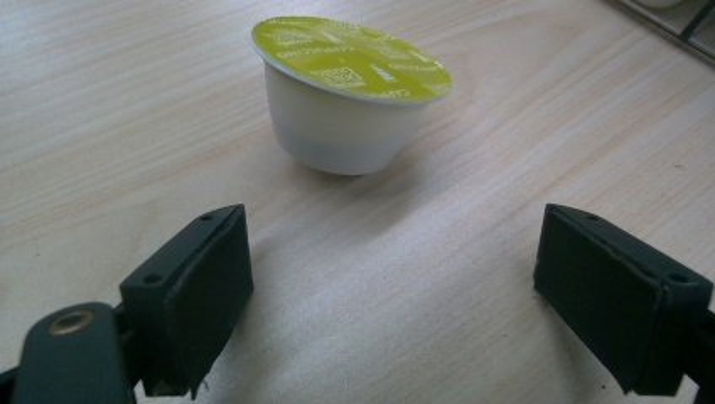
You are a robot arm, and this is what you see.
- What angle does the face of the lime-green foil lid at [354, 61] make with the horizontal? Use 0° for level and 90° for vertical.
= 22 degrees
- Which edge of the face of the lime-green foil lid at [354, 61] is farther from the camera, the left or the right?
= right
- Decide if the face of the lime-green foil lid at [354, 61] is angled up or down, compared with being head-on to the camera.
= up
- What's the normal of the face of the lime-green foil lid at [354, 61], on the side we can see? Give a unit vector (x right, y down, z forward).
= x=0.23, y=-0.70, z=-0.67
